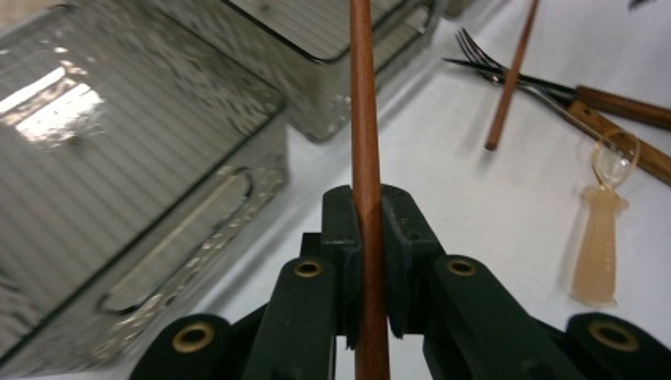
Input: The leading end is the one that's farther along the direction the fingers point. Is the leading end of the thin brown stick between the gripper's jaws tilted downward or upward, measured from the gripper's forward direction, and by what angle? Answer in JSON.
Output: {"direction": "up", "degrees": 50}
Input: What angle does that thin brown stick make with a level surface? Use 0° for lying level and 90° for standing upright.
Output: 3 deg
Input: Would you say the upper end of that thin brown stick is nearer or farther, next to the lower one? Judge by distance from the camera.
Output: farther
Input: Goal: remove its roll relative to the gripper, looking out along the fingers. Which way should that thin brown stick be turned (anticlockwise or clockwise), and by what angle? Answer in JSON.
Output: {"turn": "clockwise", "degrees": 1}
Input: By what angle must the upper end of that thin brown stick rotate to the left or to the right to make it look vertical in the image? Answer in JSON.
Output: {"turn": "right", "degrees": 3}
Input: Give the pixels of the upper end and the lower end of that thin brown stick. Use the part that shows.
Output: x=358, y=0 and x=377, y=379
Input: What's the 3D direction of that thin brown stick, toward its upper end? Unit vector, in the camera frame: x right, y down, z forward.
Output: x=-0.01, y=-0.92, z=0.39
